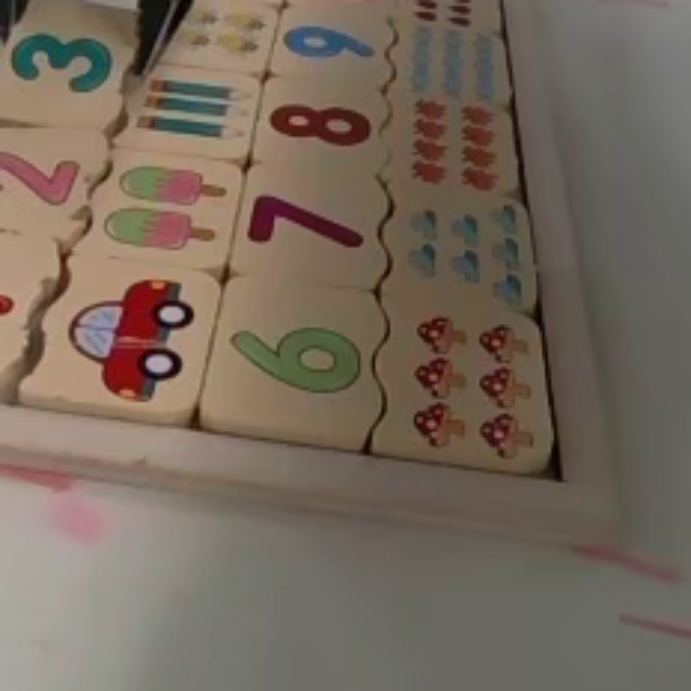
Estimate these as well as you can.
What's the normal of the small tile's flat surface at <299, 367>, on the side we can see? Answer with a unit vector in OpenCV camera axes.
[0.14, -0.74, -0.66]

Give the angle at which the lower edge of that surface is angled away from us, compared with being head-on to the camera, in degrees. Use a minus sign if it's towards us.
-47

